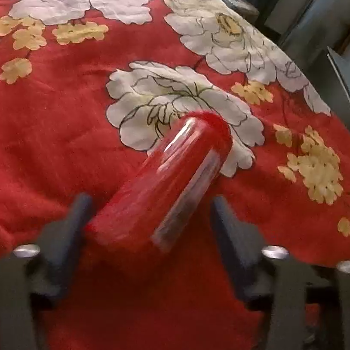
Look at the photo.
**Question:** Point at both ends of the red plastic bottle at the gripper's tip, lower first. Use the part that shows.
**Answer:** (112, 269) and (217, 114)

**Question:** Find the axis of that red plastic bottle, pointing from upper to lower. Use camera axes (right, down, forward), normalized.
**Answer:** [-0.47, 0.70, -0.54]

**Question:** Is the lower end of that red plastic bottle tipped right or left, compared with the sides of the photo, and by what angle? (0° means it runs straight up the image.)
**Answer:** Left by 34 degrees

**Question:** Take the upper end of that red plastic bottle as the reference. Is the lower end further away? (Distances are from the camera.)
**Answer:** No

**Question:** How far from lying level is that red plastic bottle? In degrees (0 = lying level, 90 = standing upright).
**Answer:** 4 degrees

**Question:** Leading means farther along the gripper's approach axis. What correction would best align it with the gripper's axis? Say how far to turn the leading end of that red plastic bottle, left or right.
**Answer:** Turn it left by 35 degrees

